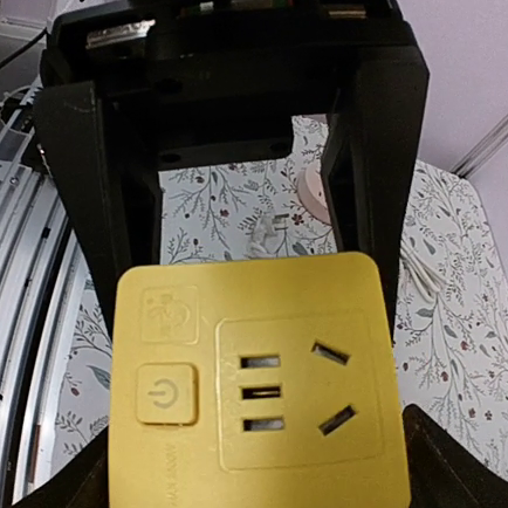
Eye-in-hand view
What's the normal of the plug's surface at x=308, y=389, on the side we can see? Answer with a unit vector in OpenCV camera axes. (-0.04, -0.46, -0.89)
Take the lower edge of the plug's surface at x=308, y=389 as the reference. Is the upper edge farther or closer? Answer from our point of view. Farther.
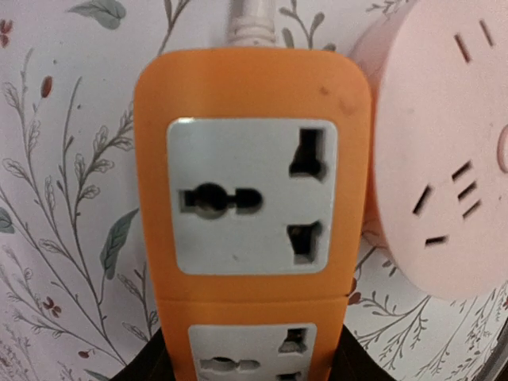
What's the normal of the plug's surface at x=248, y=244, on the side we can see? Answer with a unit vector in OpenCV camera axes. (0.03, 0.25, -0.97)
